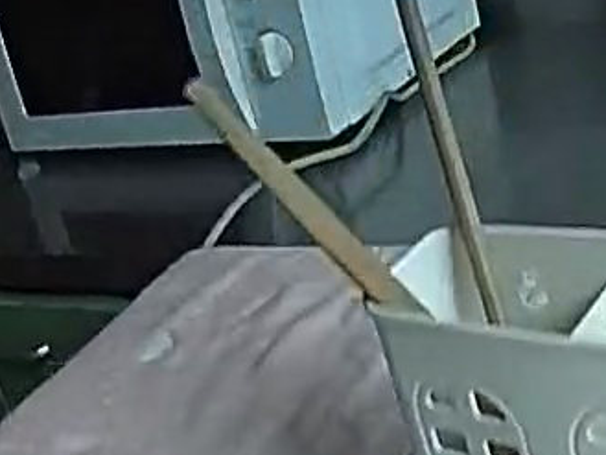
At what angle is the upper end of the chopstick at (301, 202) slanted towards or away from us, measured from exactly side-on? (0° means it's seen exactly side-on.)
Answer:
towards by 15 degrees
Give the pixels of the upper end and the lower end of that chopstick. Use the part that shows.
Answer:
(190, 82) and (414, 321)
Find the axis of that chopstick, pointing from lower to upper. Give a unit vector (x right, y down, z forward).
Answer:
(-0.67, -0.69, -0.26)
